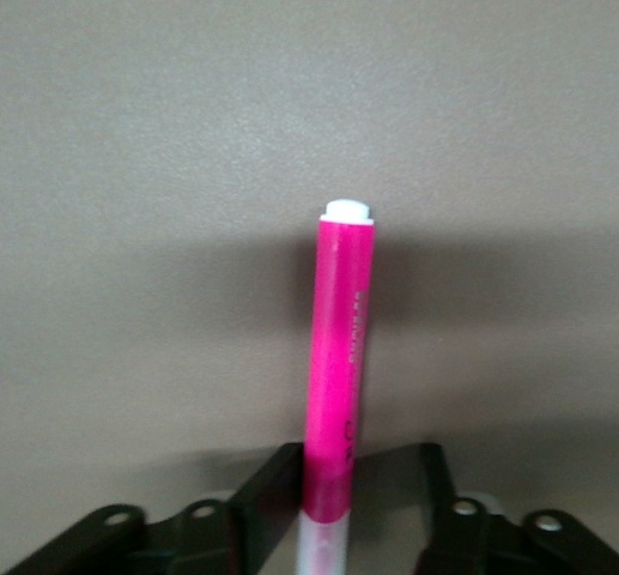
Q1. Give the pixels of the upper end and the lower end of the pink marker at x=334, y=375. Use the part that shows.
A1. x=347, y=200 and x=320, y=574

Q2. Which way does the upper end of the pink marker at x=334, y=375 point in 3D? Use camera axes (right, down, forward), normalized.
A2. (0.05, -0.97, -0.23)

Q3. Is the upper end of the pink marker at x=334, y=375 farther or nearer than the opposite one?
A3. Nearer

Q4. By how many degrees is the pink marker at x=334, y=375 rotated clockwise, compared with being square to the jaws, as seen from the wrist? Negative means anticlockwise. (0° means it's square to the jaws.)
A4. 6

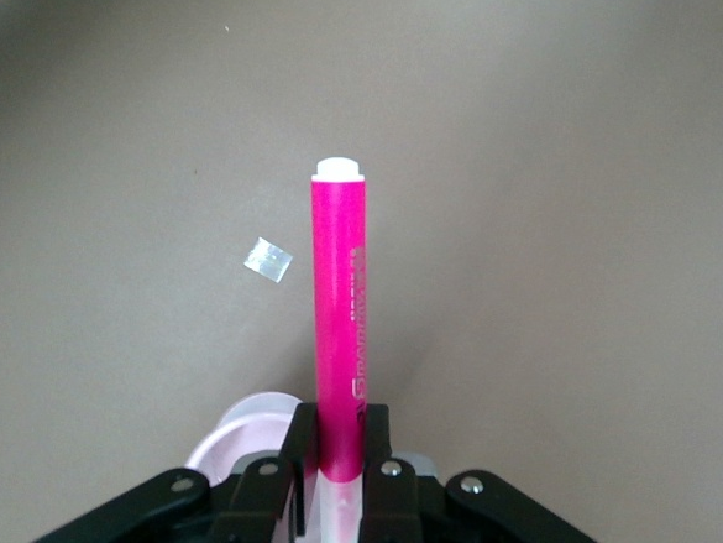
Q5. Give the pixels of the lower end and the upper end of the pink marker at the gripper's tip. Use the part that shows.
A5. x=343, y=542 and x=338, y=157

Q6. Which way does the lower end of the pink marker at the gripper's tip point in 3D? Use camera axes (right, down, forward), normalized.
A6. (0.01, 0.98, 0.20)

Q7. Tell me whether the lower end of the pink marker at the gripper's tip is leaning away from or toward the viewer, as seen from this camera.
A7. Away from the viewer

